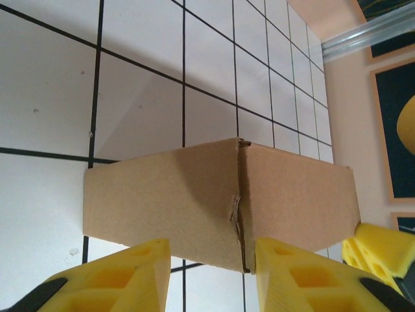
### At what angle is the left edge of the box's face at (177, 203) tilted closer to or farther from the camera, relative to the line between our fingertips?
farther by 43°

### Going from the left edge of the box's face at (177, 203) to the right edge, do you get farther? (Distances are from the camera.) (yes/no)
no

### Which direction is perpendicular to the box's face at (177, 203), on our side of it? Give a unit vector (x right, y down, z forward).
x=-0.68, y=-0.05, z=-0.73

